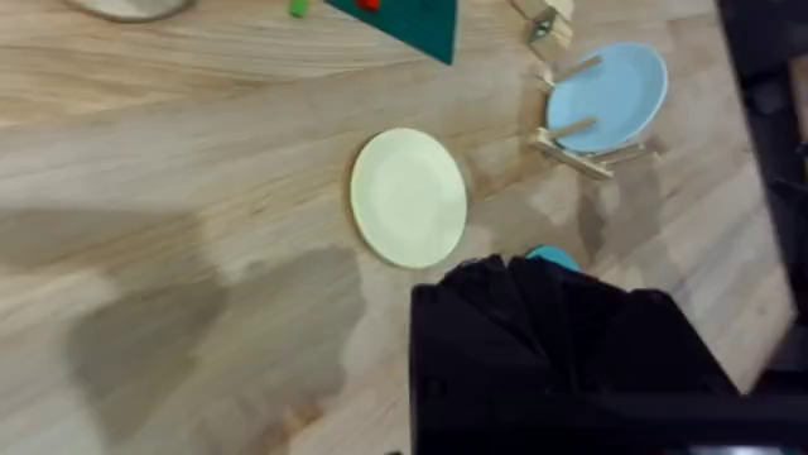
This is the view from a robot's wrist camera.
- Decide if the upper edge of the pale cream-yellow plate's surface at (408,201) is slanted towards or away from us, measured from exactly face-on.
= away from us
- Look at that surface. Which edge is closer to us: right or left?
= the left edge
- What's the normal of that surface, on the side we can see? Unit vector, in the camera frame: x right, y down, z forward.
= (0.56, -0.12, -0.82)
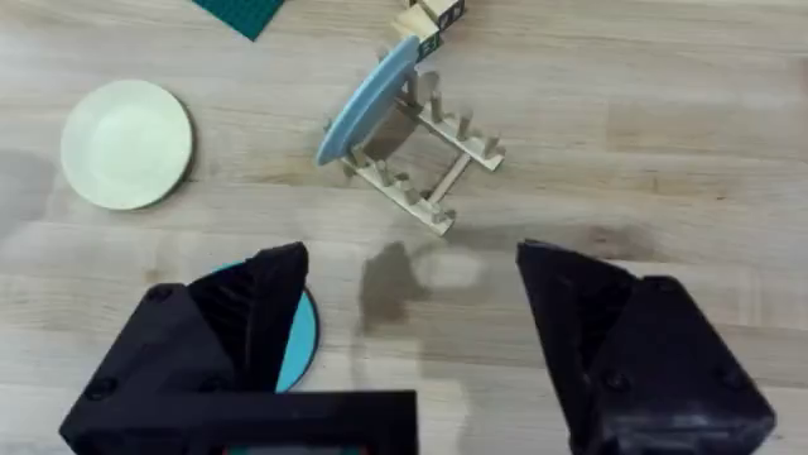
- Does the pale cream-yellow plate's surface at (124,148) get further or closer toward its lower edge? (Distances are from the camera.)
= closer
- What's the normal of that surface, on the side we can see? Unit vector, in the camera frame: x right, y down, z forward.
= (-0.06, -0.10, -0.99)
